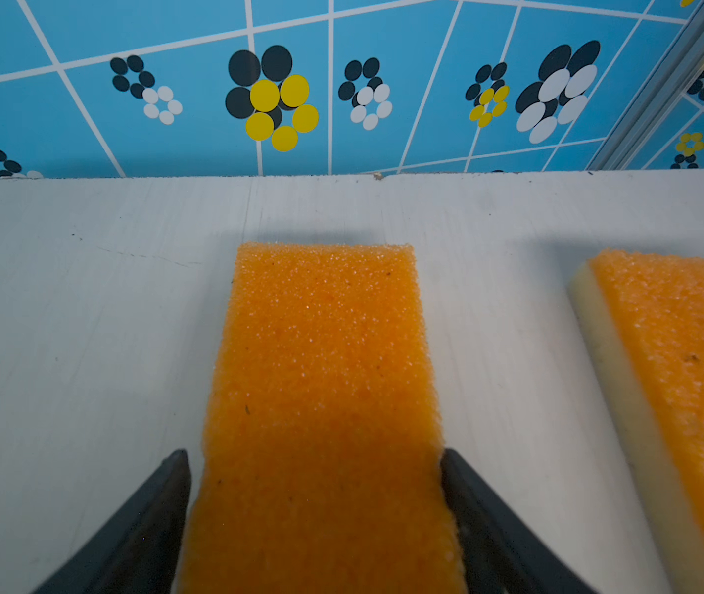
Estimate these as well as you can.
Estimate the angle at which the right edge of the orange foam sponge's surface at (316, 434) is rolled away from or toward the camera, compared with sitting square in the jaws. toward the camera by 1°
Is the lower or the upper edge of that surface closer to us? the lower edge
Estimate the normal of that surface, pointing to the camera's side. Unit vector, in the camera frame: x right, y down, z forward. x=0.07, y=-0.61, z=-0.79
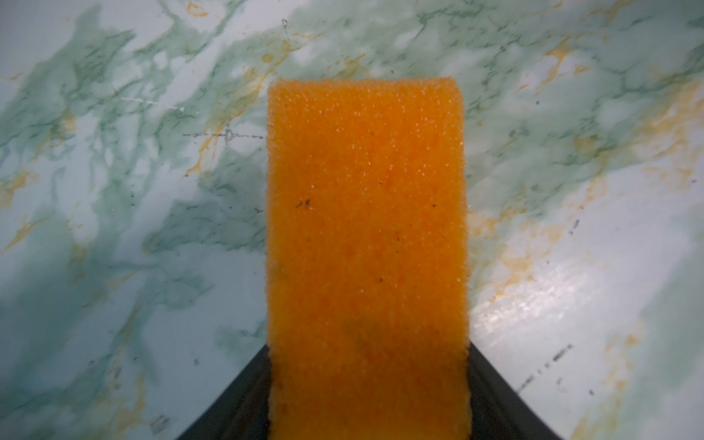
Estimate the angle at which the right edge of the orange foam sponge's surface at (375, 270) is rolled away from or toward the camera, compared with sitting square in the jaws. toward the camera by 2°
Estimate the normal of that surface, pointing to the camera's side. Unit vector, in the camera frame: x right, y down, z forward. x=-0.08, y=-0.01, z=-1.00
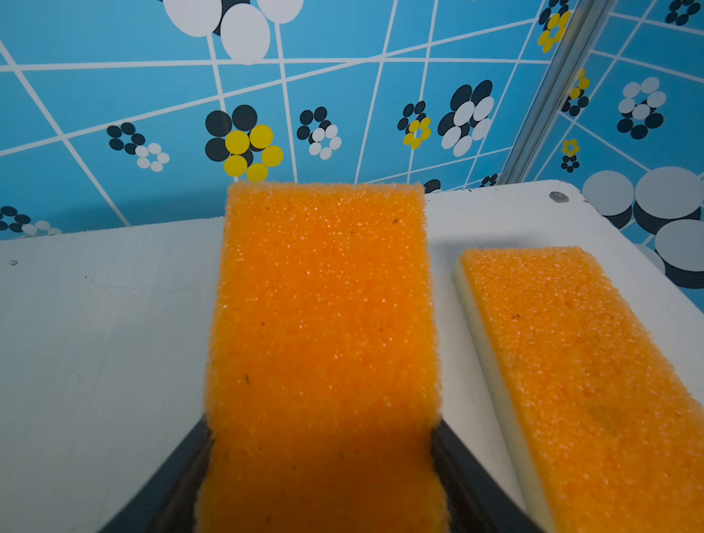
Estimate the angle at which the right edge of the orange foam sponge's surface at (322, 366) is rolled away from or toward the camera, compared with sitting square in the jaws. 0°
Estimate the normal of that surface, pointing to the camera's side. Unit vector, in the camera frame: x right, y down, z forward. x=0.12, y=-0.30, z=-0.95
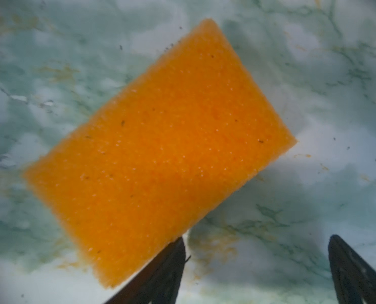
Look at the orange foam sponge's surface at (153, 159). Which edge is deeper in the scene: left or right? the left edge
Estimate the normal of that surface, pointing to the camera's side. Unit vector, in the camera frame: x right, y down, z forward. x=-0.36, y=0.05, z=-0.93
